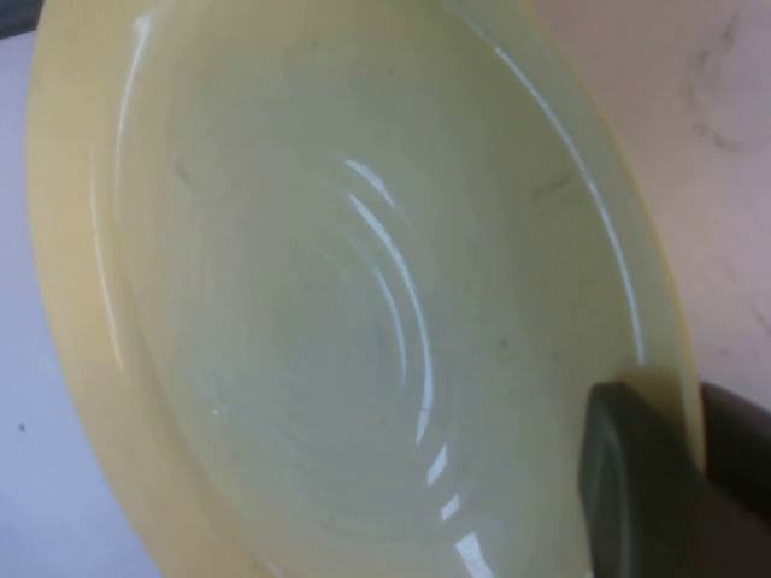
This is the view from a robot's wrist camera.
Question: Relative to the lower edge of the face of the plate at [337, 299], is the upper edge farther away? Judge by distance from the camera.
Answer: no

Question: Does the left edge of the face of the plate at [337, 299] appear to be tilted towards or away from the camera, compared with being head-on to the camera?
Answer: away

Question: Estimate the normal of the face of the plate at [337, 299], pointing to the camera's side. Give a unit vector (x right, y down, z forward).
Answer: [-0.50, 0.16, -0.85]

